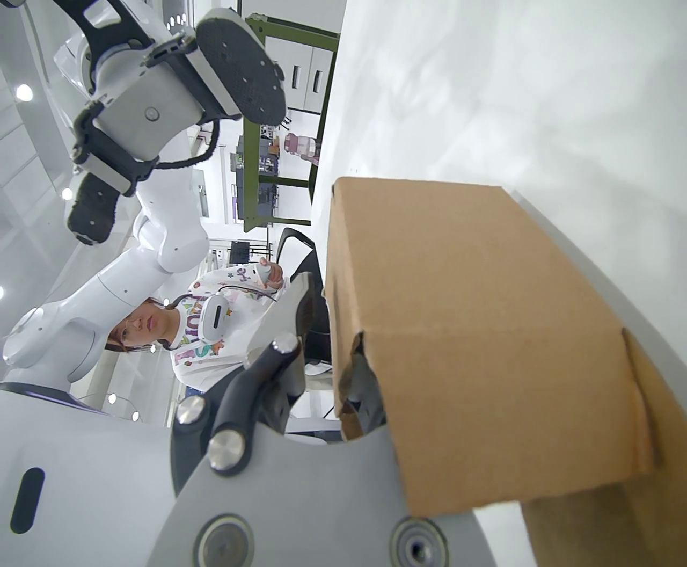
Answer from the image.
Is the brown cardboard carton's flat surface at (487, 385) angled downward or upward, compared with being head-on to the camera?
Upward.
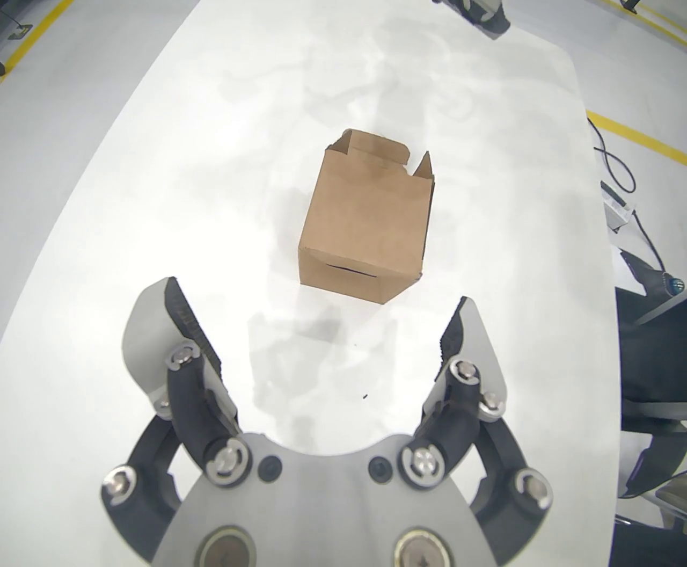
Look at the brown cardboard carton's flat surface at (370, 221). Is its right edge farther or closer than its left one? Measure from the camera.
Farther.
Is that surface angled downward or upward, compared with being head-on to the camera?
Upward.
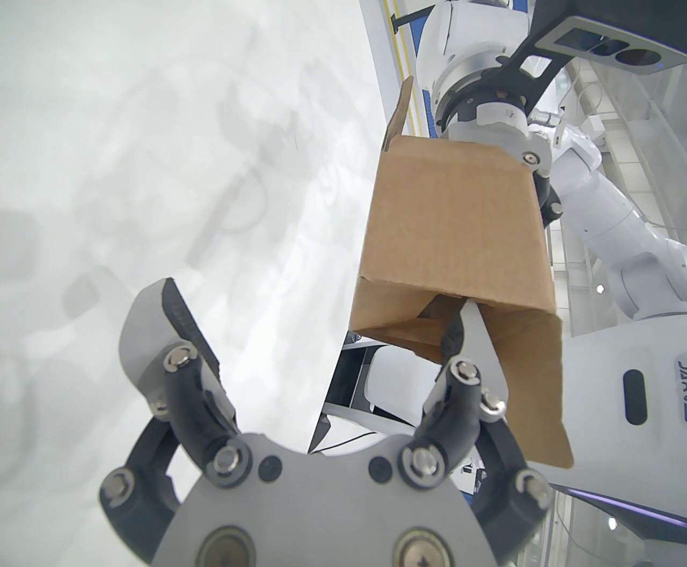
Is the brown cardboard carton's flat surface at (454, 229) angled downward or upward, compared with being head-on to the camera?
Upward.
